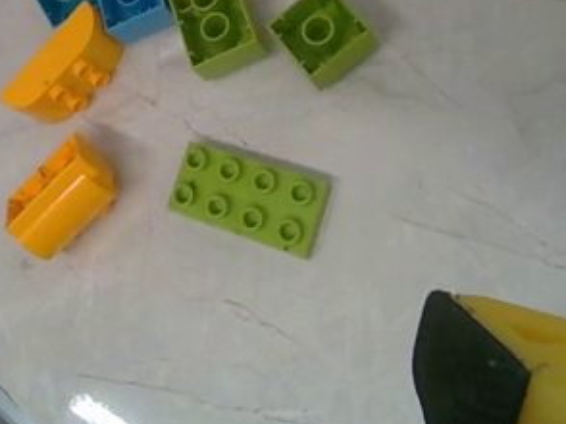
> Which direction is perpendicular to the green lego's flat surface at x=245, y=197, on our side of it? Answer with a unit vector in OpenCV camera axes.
(-0.24, -0.14, -0.96)
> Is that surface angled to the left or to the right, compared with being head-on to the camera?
Left
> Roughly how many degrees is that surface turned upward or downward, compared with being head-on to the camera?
Up by 10 degrees
